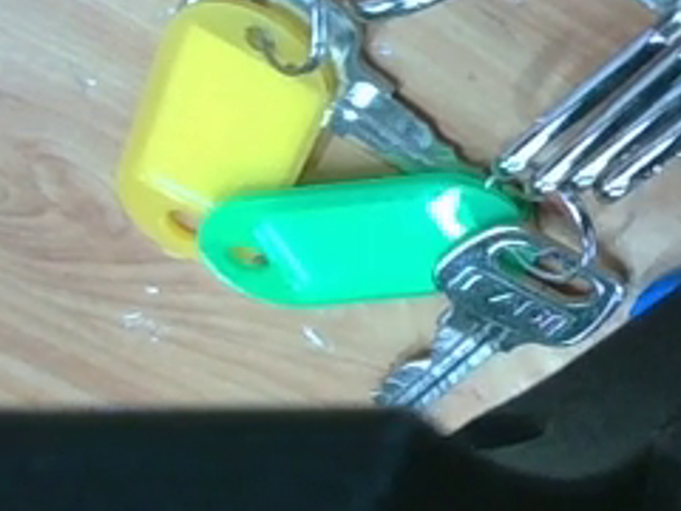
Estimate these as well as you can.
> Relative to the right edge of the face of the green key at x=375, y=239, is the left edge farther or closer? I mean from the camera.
farther
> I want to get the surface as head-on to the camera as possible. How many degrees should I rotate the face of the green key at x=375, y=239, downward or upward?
turn it 42° upward
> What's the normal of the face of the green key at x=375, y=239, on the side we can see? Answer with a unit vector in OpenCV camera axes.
(-0.37, 0.63, -0.68)
